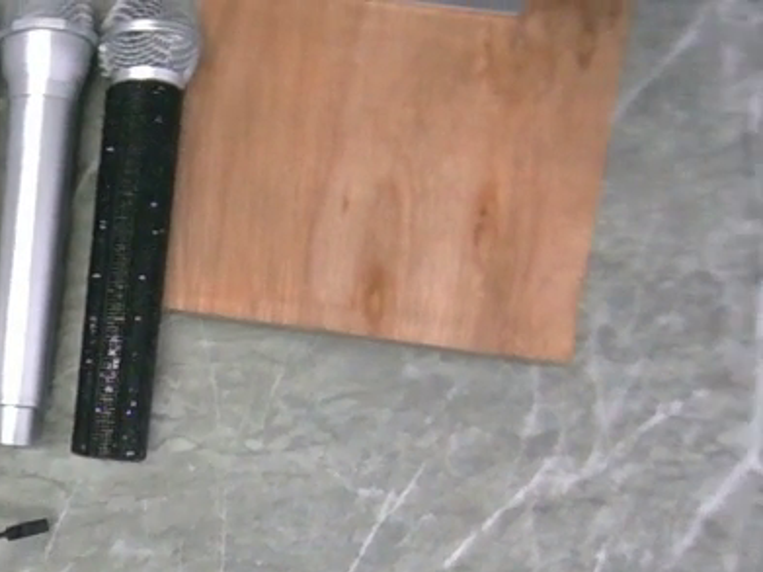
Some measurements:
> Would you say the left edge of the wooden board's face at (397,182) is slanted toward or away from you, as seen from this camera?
toward
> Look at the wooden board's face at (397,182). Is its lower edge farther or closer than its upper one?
closer
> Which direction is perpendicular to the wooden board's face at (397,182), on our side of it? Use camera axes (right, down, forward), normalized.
x=0.45, y=-0.14, z=-0.88
